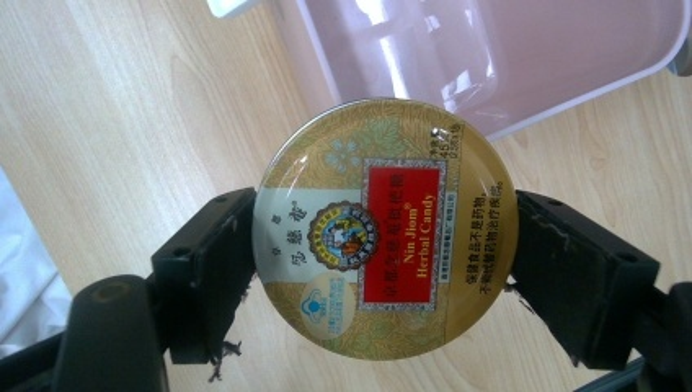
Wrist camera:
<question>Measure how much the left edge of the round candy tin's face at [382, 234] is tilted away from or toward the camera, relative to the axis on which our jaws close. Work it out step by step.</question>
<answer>Normal (right, down, forward): x=0.05, y=0.19, z=-0.98
Line between the fingertips: x=1.00, y=0.01, z=0.01
Result: 2° toward the camera.</answer>
